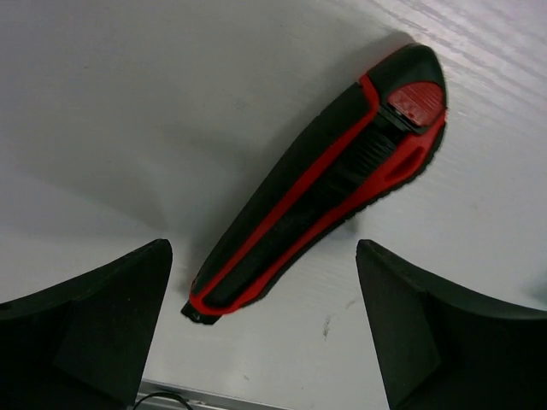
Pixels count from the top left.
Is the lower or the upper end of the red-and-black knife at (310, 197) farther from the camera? Lower.
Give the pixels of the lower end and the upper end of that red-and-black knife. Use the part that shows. (189, 320) and (444, 61)
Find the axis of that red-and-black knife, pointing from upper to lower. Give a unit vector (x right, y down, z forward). [-0.58, 0.64, 0.51]
